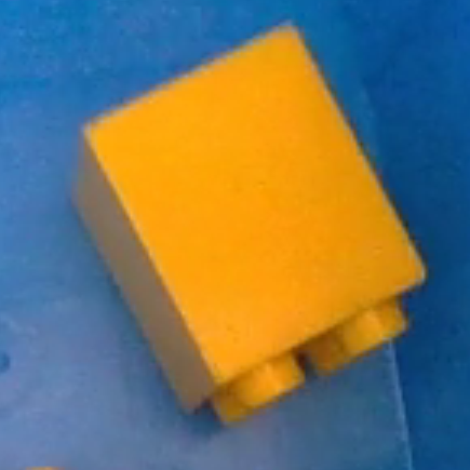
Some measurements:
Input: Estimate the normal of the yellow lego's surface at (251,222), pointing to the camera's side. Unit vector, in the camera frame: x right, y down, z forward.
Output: x=0.16, y=-0.24, z=-0.96
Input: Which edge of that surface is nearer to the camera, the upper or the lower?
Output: the lower edge
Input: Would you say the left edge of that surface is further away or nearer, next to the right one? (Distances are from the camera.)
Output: nearer
